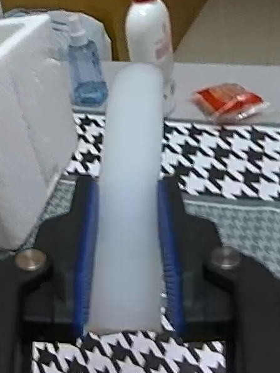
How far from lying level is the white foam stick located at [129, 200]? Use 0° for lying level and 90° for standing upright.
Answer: 21°
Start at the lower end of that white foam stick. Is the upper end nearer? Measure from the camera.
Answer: no
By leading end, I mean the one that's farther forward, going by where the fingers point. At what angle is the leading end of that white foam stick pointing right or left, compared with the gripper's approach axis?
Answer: right by 3°
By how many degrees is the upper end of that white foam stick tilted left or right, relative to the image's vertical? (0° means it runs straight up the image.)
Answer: right by 2°
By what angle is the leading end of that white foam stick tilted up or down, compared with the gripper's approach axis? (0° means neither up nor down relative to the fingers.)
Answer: up by 35°
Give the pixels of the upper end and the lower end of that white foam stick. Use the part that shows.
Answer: [135, 63] and [123, 335]
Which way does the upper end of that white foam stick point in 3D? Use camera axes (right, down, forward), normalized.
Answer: (0.02, -0.90, 0.43)
